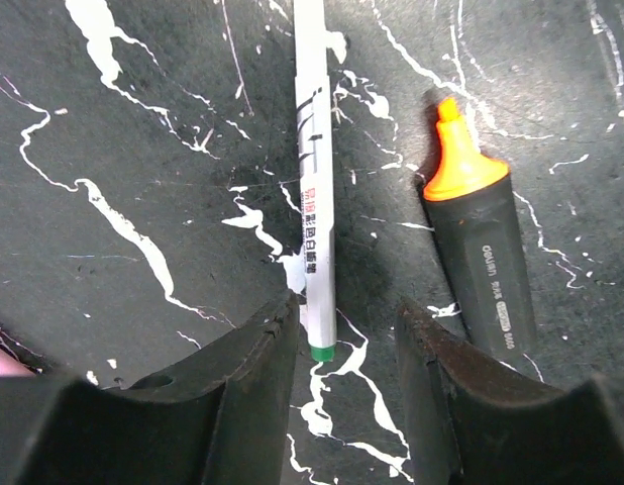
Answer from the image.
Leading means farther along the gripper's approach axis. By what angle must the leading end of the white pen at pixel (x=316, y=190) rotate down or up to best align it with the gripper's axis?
Turn it 62 degrees down.
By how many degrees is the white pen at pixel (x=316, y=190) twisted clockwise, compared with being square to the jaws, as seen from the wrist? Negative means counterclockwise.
-1
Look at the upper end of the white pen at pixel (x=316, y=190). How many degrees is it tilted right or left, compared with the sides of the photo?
2 degrees left.
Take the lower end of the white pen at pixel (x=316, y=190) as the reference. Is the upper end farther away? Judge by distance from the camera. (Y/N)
N
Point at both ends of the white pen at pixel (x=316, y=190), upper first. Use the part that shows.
(x=308, y=0) and (x=324, y=362)
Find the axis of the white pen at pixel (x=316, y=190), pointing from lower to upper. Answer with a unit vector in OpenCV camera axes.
[-0.05, -0.93, -0.37]
